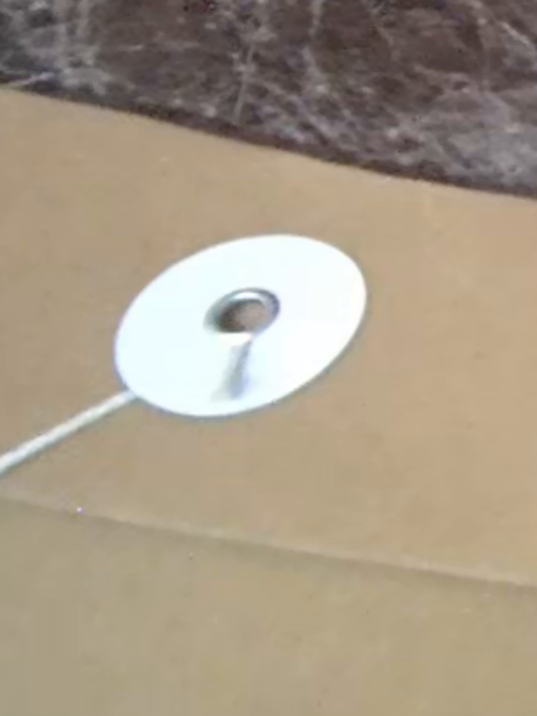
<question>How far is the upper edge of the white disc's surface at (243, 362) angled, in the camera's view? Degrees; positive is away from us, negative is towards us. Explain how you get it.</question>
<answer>Normal (right, down, forward): x=-0.39, y=-0.46, z=-0.80
Result: 30</answer>
